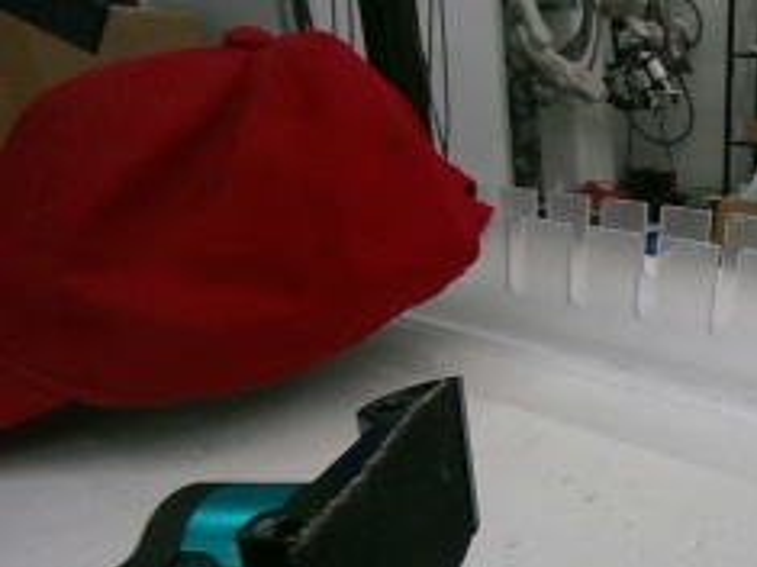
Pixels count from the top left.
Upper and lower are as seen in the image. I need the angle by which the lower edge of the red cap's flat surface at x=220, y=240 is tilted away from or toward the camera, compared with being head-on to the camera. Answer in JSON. {"direction": "toward", "degrees": 3}
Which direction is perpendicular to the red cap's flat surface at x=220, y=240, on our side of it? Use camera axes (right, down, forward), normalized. [0.04, -0.01, -1.00]
